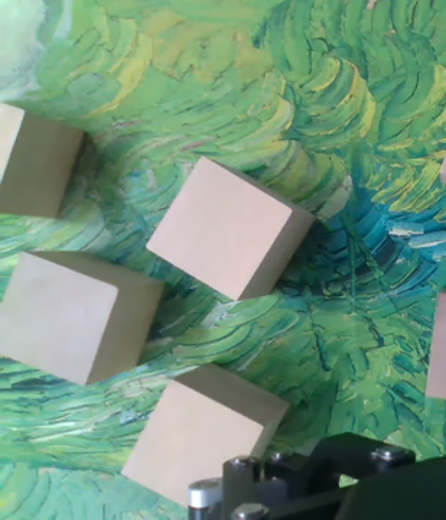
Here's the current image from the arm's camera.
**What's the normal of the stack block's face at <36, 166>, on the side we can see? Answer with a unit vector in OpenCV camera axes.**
(0.89, 0.31, -0.33)

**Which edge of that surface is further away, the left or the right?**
Right

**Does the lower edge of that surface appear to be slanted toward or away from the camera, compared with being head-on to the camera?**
Away

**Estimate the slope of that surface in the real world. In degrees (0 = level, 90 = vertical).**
89 degrees

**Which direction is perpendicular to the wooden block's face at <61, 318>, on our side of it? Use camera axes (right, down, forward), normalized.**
(-0.32, 0.01, -0.95)

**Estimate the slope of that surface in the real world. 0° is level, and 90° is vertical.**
1 degree

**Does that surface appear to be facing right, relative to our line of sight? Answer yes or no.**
No

